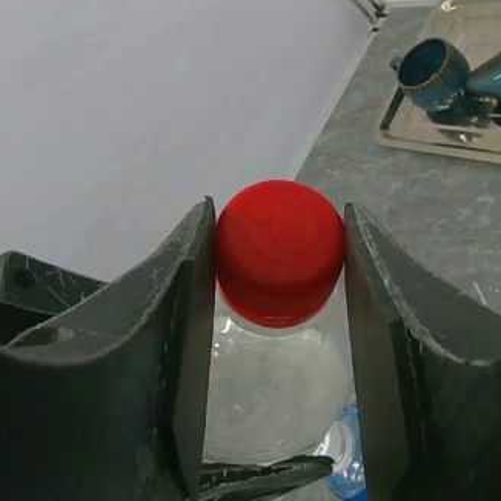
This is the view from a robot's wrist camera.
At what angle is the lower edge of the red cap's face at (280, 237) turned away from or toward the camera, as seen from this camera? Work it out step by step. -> Normal (right, down, forward): (0.01, -0.35, -0.94)
Result: Toward the camera by 22°.
